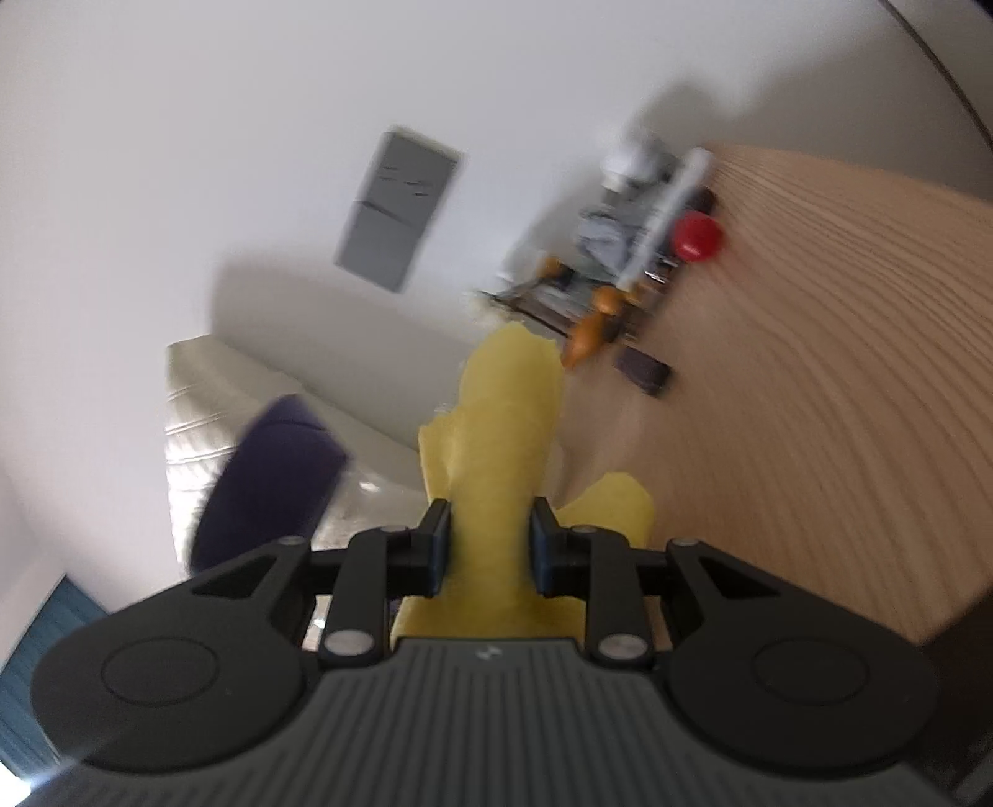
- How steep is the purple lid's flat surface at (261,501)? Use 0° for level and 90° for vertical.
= 80°.
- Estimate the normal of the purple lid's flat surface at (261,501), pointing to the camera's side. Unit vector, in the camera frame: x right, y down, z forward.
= x=0.46, y=-0.15, z=-0.88
